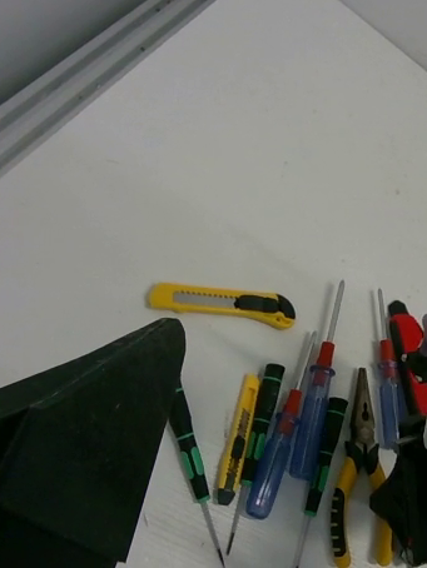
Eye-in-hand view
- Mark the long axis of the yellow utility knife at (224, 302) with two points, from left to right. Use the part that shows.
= (148, 293) and (296, 311)
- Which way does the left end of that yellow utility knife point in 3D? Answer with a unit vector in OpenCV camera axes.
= x=-0.98, y=-0.14, z=-0.15
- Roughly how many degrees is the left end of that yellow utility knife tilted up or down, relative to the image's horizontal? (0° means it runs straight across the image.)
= 7° up
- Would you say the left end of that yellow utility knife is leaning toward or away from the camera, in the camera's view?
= Toward
